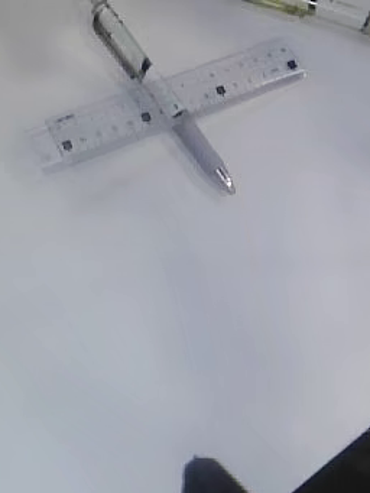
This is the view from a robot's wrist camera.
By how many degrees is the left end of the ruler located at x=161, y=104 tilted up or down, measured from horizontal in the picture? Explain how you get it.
Ends: left x=34, y=149; right x=300, y=53
Result: 20 degrees down

